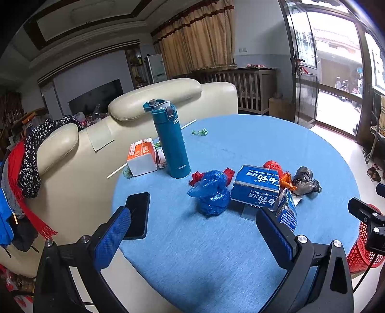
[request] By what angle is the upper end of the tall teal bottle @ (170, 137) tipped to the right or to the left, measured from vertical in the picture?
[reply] Left by 14°
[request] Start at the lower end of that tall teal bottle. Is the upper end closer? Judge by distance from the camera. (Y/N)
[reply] Y
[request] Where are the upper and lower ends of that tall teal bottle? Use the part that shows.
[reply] (160, 97) and (181, 178)
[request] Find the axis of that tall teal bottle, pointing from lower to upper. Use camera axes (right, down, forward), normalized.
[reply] x=-0.16, y=-0.83, z=-0.54
